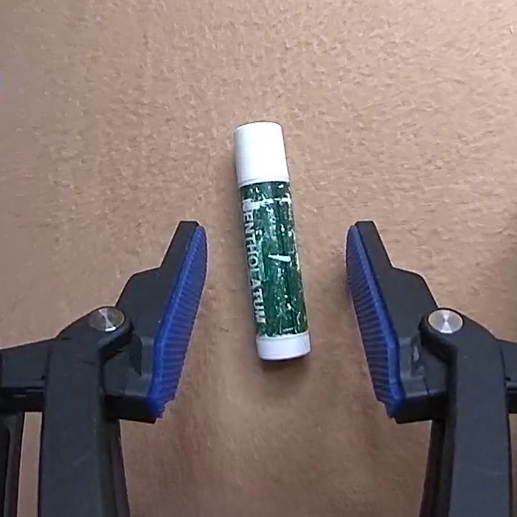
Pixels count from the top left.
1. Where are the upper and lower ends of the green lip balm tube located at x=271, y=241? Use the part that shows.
x=258, y=122 and x=283, y=359
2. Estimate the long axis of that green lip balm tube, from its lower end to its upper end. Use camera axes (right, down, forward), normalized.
(-0.10, -1.00, 0.01)
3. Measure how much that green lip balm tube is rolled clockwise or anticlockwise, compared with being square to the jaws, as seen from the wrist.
Anticlockwise by 7 degrees.
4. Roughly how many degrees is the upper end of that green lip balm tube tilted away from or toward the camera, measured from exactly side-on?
Away by 3 degrees.
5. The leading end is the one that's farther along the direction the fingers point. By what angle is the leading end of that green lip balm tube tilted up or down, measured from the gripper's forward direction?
Up by 57 degrees.
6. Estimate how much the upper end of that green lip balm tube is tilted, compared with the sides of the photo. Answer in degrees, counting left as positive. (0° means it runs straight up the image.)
6
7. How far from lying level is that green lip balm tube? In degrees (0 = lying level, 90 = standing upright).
0 degrees.
